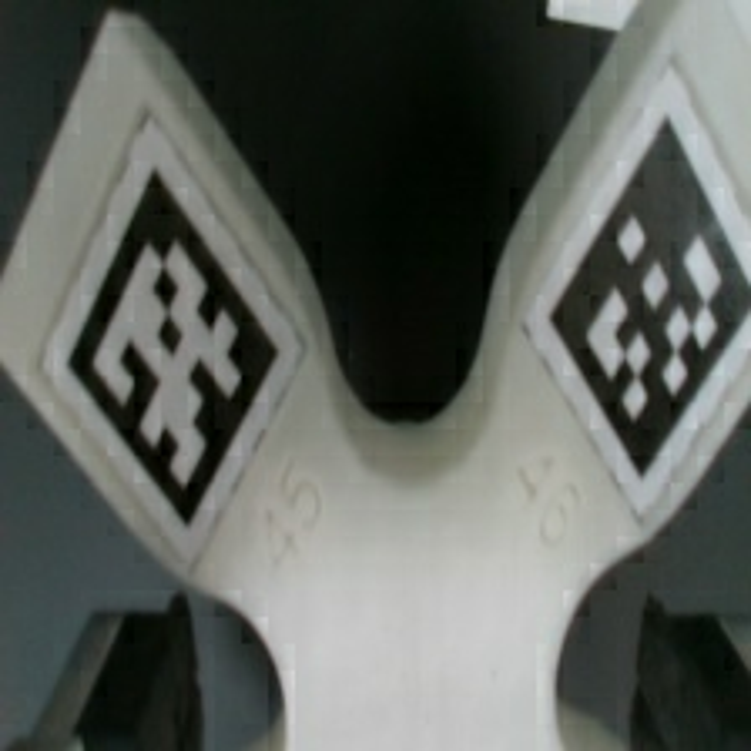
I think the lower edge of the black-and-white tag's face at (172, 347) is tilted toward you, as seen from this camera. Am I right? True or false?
false
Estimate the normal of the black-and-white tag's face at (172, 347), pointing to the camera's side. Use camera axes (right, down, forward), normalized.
(0.00, 0.27, -0.96)
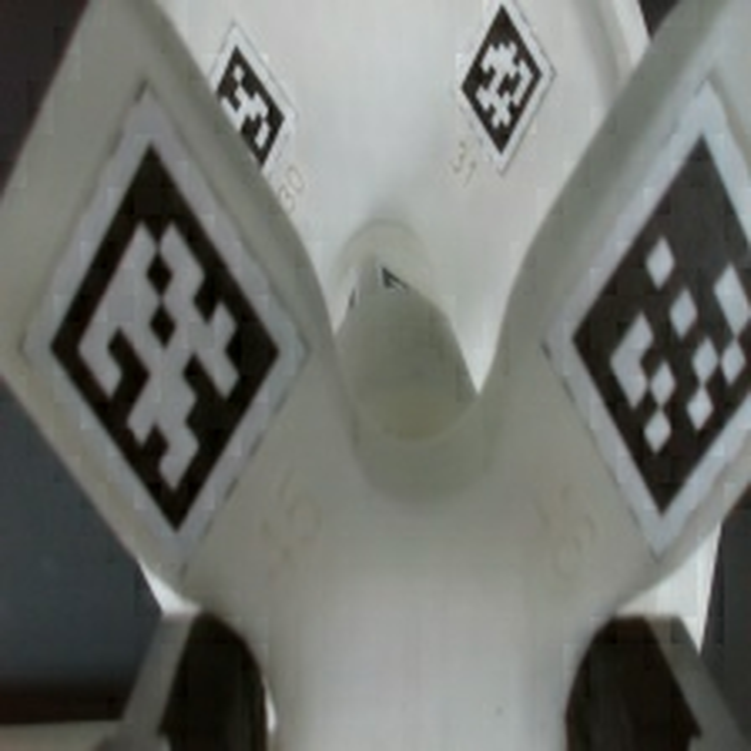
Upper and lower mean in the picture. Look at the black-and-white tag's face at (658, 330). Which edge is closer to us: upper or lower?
upper
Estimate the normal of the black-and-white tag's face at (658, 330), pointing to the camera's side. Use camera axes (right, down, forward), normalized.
(0.00, 0.37, -0.93)
